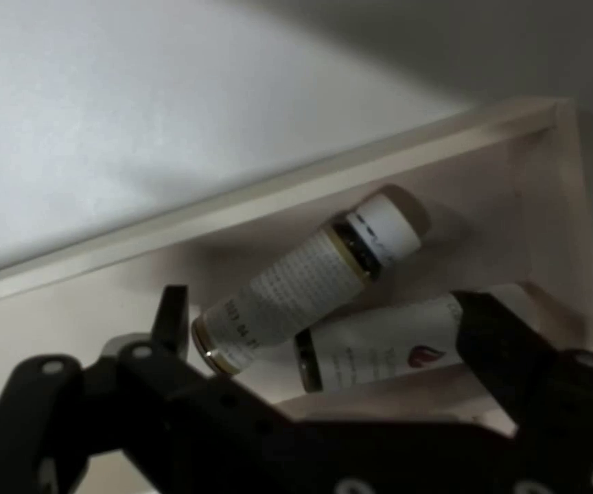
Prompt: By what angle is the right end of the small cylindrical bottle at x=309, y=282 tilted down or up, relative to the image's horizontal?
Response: 34° up

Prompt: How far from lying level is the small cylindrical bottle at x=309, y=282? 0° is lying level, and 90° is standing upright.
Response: 2°

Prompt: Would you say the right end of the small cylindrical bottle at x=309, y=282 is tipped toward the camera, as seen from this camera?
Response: yes

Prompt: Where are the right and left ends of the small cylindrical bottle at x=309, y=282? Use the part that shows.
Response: x=421, y=205 and x=201, y=356

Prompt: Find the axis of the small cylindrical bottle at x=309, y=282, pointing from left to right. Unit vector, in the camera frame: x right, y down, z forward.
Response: (0.81, -0.58, -0.11)

